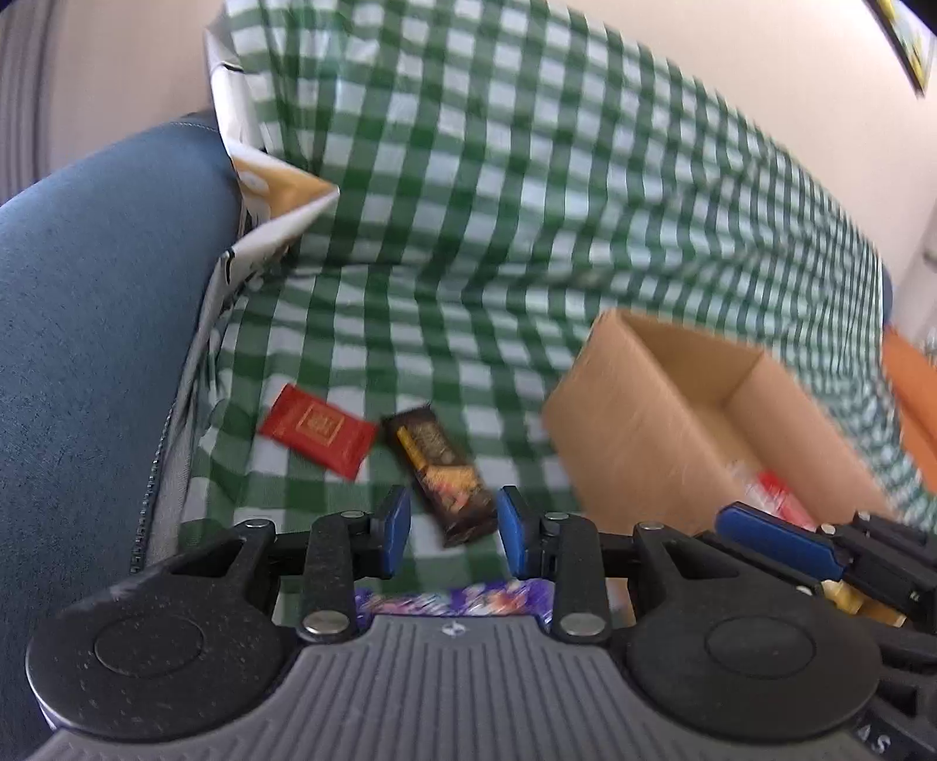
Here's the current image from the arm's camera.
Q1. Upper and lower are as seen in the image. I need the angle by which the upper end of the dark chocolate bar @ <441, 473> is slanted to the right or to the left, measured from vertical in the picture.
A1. to the left by 31 degrees

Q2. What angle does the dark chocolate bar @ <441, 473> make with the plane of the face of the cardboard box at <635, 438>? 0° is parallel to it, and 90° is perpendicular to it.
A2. 18 degrees

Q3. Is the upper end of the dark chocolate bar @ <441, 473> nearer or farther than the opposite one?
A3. farther

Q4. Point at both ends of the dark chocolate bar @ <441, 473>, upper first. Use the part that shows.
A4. <402, 407> and <482, 538>

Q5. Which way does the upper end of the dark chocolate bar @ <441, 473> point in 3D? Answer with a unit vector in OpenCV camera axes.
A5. [-0.50, -0.67, 0.55]

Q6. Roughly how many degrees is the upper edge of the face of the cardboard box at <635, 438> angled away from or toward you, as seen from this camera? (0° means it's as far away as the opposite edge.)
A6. away from me by 1 degree

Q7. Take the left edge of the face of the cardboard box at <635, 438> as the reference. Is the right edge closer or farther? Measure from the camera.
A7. closer

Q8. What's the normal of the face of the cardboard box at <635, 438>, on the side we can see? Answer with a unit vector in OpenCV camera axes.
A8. [-0.93, -0.08, -0.37]

